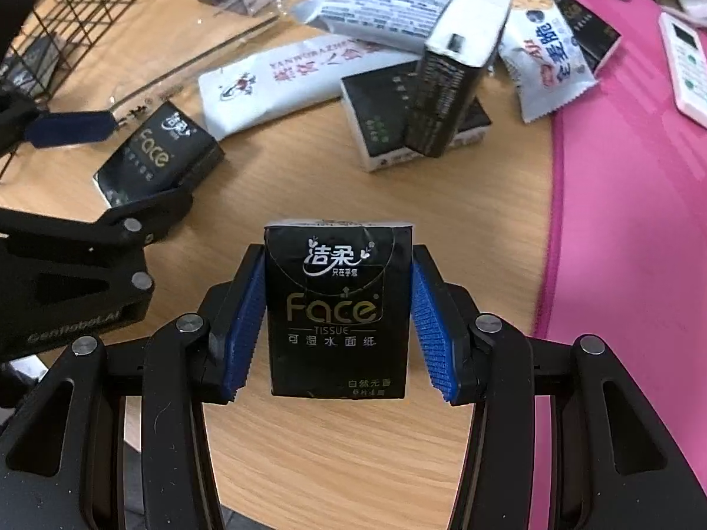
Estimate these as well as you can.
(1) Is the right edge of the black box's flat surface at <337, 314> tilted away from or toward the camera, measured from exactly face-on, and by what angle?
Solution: toward by 2 degrees
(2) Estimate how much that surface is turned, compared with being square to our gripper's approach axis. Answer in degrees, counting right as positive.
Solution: -4
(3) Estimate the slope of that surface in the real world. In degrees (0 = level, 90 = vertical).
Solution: 17 degrees
